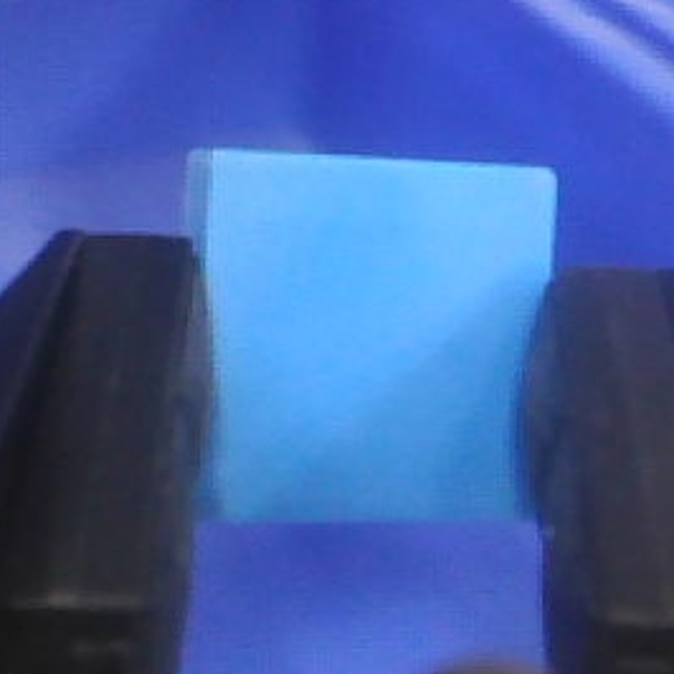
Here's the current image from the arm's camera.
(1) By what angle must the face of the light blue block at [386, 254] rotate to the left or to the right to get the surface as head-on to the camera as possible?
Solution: Turn it left by 5 degrees
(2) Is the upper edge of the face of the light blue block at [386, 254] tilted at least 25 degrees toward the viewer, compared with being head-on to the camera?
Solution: No
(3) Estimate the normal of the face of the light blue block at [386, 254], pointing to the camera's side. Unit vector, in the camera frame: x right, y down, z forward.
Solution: (0.04, 0.32, -0.95)
